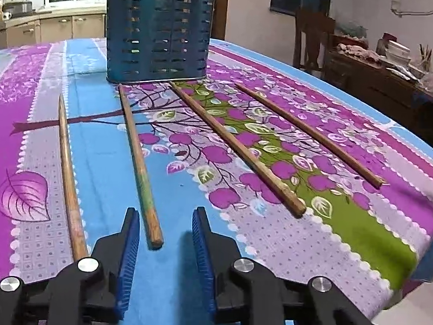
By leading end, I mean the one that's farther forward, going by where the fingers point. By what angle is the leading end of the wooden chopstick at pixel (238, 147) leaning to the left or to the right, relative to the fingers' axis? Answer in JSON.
{"direction": "left", "degrees": 20}
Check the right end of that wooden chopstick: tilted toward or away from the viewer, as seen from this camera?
toward
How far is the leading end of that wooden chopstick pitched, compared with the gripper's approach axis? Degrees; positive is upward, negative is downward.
18
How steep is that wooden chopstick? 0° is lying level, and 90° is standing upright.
0 degrees
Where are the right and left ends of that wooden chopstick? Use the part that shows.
(303, 214) and (169, 83)
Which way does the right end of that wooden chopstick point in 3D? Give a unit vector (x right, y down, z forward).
(0.48, 0.56, -0.67)
